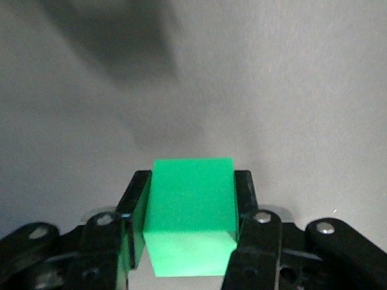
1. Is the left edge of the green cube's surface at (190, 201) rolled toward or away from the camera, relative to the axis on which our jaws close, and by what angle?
Away from the camera by 2 deg
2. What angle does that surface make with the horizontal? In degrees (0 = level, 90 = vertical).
86 deg
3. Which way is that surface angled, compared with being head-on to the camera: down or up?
Up
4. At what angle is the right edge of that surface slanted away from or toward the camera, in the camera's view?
Toward the camera by 8 deg
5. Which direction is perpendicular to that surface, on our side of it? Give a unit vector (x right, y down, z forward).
(-0.10, -0.66, -0.74)
